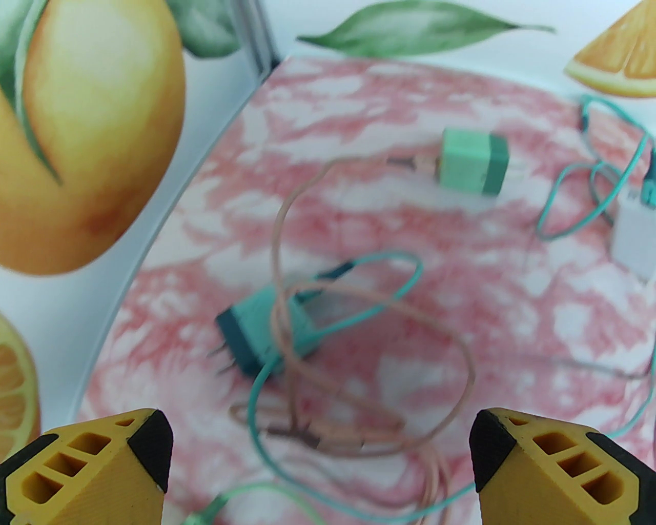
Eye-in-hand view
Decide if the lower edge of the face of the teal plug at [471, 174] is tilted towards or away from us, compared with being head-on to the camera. away
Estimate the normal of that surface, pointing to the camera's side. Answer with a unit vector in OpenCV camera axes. x=-0.27, y=0.89, z=-0.37
